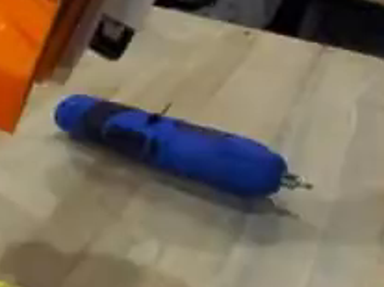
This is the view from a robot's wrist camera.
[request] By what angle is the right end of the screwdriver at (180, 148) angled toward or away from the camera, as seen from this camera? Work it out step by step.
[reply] Ends: right (309, 189); left (56, 108)
Axis, left to right (right, down, forward): (0.91, 0.30, -0.27)
Result: 17 degrees toward the camera
